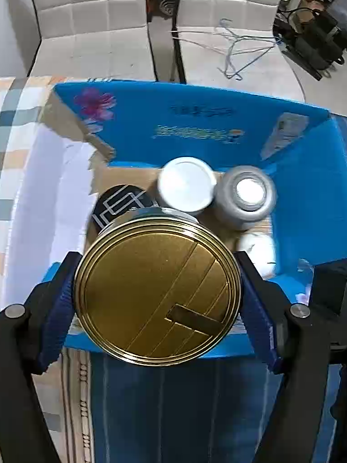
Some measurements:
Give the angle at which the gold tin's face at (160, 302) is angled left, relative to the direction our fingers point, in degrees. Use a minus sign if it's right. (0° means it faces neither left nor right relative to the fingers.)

0

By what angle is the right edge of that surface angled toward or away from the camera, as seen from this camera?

2° away from the camera

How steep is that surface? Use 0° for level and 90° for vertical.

18°

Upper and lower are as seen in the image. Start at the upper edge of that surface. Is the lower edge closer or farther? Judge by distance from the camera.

farther

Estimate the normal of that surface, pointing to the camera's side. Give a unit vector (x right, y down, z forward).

(0.09, 0.12, -0.99)

